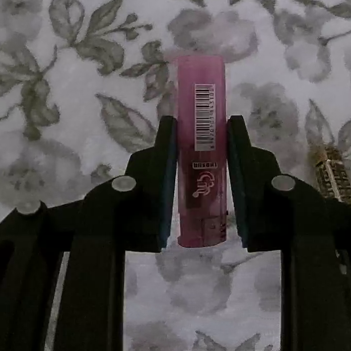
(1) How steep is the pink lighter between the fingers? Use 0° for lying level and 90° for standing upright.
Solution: 6 degrees
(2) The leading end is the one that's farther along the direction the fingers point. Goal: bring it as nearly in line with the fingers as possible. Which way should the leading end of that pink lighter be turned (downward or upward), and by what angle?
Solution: Turn it downward by 59 degrees
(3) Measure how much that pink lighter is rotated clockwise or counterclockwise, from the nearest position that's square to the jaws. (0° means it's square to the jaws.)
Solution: Counterclockwise by 2 degrees
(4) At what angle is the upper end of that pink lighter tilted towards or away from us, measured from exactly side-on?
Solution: Towards us by 5 degrees
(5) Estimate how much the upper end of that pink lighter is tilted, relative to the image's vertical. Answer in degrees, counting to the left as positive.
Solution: 1
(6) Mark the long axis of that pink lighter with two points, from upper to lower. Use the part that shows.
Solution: [199, 55] and [203, 247]
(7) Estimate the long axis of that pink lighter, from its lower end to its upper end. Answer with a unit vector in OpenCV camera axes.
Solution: [-0.02, -0.99, -0.15]
